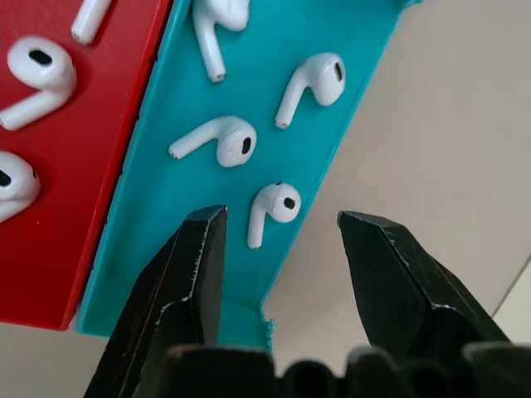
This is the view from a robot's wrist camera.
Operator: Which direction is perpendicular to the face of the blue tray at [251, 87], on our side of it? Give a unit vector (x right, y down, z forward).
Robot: x=0.24, y=0.33, z=-0.91
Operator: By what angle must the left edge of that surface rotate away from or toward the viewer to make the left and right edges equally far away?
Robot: Turn it 12° away from the viewer
